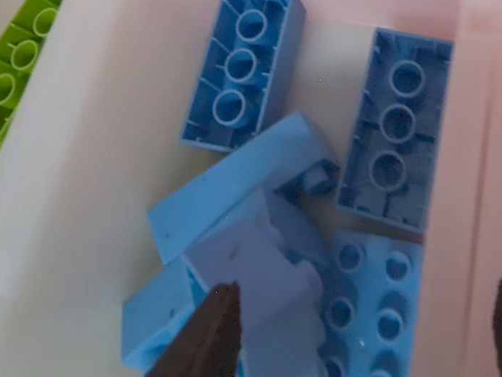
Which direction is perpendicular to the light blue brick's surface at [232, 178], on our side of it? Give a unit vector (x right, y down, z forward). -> [-0.37, -0.10, -0.92]
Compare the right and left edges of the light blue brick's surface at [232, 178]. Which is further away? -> The left edge
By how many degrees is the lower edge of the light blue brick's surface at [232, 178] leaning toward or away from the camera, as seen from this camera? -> 8° toward the camera
